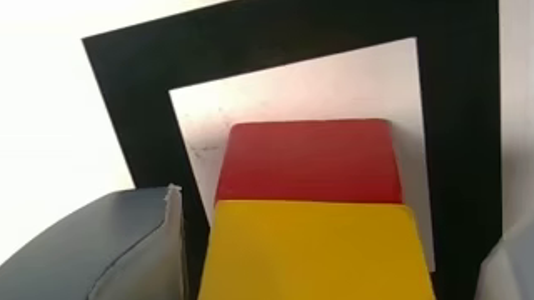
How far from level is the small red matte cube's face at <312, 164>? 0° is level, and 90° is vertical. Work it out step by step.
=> Normal (right, down, forward): [-0.05, -0.91, -0.42]
Up: [-0.04, 0.45, -0.89]
Result: 88 deg
